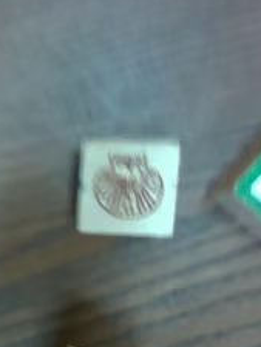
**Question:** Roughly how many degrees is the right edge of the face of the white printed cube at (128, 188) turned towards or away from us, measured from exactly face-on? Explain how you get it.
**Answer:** Normal (right, down, forward): x=0.11, y=-0.03, z=-0.99
Result: away by 6°

